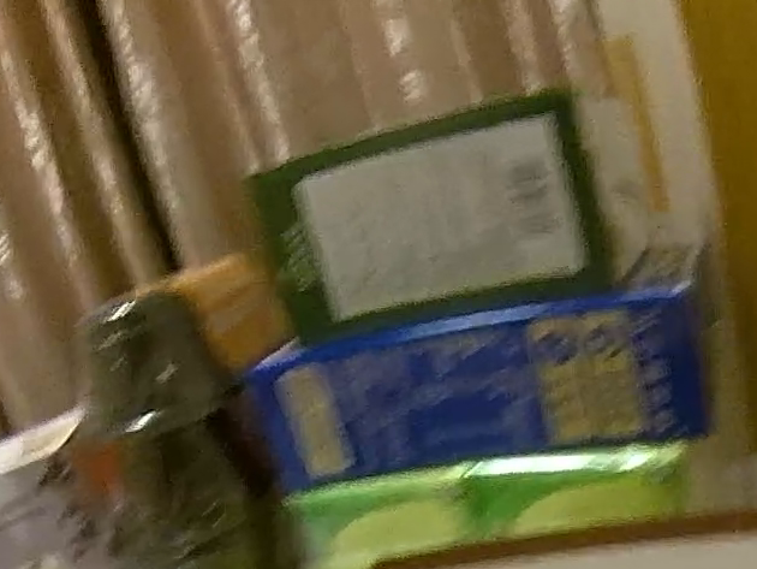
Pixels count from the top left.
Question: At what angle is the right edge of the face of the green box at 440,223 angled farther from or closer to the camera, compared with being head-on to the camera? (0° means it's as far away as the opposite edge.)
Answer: 17° closer

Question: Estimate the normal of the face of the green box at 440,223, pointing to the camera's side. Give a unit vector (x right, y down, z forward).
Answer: x=-0.34, y=0.21, z=-0.92

